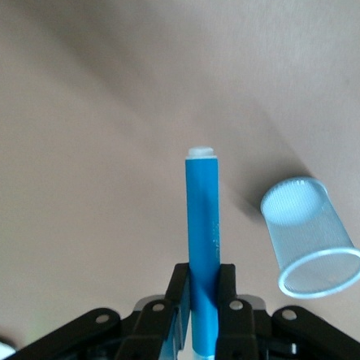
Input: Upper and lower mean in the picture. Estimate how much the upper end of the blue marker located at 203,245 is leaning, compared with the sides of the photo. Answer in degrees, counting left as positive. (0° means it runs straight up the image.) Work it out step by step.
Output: Ends: upper 201,147; lower 205,359
Result: 1
